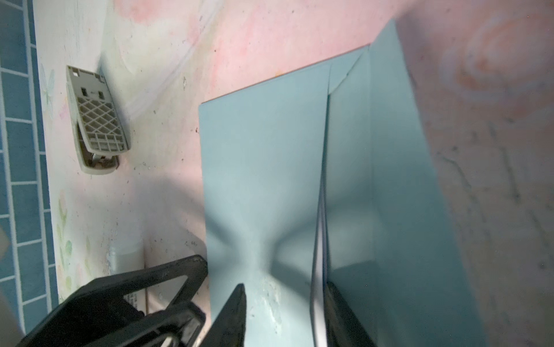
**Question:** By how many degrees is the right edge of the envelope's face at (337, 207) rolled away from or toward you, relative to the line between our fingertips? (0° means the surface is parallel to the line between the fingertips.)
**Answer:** 32 degrees toward

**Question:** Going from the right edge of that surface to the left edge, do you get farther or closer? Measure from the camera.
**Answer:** farther

